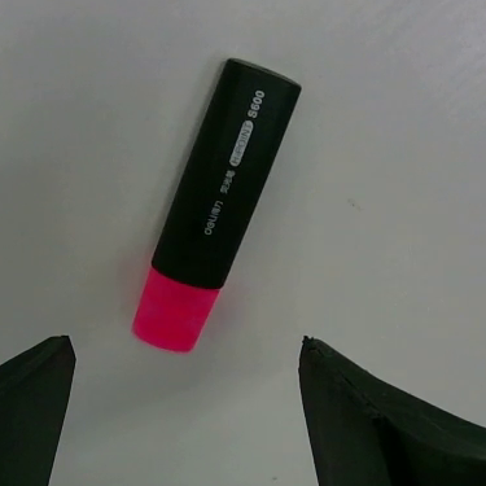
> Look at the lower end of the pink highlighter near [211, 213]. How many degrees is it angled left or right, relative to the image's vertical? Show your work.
Ends: lower [158, 347]; upper [267, 69]
Result: 21° left
